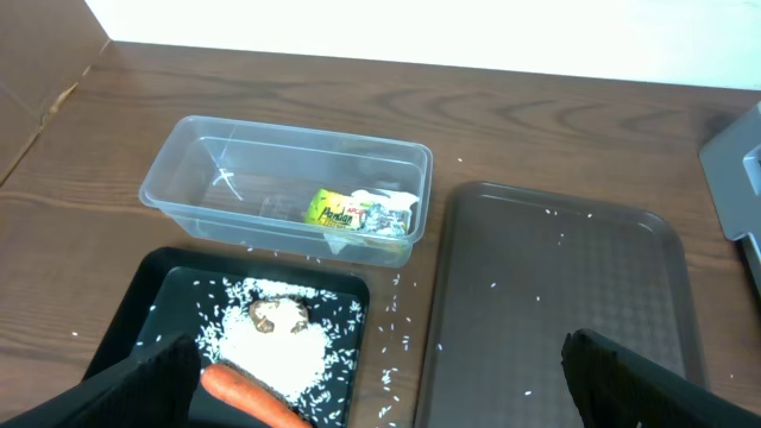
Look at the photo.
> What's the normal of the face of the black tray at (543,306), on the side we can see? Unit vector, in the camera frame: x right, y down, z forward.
x=-0.01, y=-0.50, z=-0.87
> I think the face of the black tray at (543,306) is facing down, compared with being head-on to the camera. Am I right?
no
